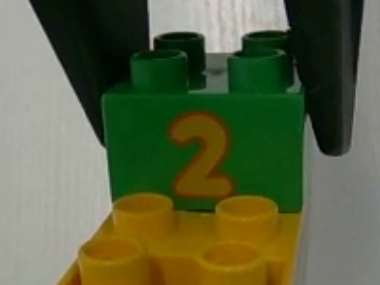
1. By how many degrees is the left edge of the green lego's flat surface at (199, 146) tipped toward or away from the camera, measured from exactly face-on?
away by 9 degrees
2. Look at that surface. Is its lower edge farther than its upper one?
yes
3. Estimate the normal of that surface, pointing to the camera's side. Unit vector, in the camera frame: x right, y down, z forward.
x=-0.16, y=0.24, z=-0.96
